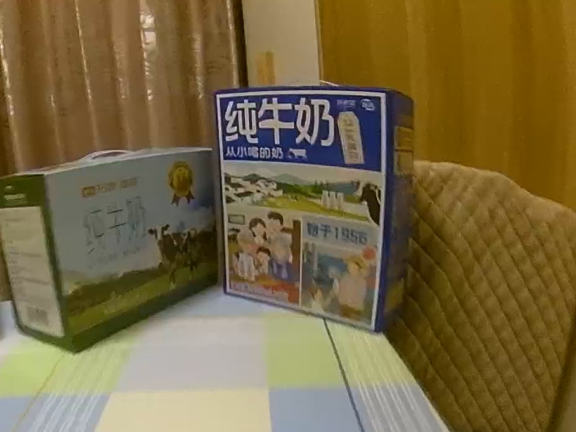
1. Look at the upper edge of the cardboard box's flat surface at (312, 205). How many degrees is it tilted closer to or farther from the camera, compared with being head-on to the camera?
8 degrees closer.
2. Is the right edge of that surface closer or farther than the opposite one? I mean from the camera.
Closer.
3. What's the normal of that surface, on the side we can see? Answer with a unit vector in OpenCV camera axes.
(-0.49, 0.15, -0.86)
